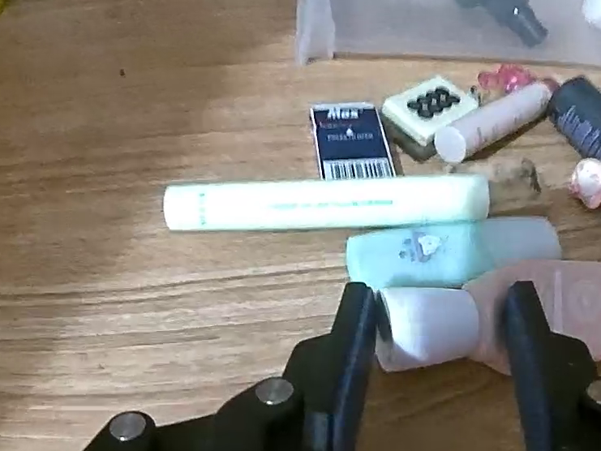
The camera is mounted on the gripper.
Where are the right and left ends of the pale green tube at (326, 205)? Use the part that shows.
(490, 199) and (163, 209)

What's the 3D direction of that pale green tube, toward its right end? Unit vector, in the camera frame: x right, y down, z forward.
(0.99, -0.03, -0.11)

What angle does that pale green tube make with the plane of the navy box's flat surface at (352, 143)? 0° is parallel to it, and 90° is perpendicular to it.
5°

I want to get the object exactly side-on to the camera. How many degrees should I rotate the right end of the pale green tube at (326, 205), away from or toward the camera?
Turn it 4° away from the camera

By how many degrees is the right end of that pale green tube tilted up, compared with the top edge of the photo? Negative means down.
2

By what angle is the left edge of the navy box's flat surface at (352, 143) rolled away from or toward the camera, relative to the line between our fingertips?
11° toward the camera

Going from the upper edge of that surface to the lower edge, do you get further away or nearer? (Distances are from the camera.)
Nearer

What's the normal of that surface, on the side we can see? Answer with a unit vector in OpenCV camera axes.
(-0.02, -0.59, -0.81)

